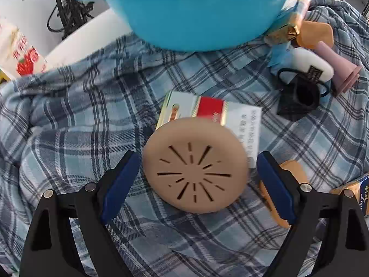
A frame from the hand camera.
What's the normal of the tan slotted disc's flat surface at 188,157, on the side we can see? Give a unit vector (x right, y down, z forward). [-0.22, 0.28, -0.93]
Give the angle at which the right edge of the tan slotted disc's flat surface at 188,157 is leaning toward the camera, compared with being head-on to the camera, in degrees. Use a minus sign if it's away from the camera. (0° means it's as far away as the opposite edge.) 12
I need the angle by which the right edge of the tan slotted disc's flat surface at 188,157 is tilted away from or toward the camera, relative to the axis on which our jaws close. toward by 9°
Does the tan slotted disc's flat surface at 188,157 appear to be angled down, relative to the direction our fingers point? no
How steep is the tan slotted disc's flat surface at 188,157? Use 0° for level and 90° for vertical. 31°
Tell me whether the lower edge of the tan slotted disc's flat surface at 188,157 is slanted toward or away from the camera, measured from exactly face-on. away
